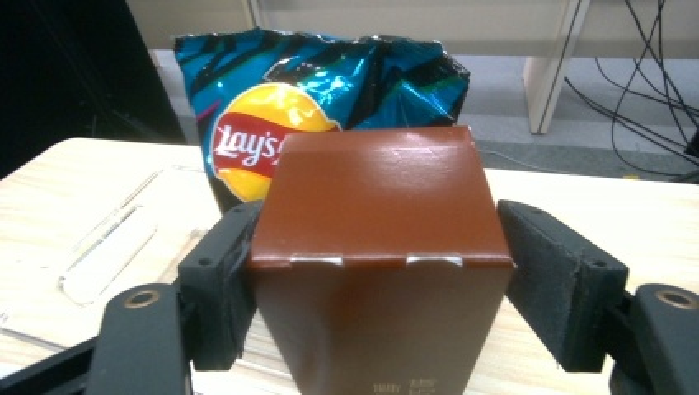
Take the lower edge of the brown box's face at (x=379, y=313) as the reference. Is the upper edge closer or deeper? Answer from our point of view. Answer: closer
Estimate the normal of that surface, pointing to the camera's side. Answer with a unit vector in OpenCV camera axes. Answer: (-0.03, 0.60, -0.80)
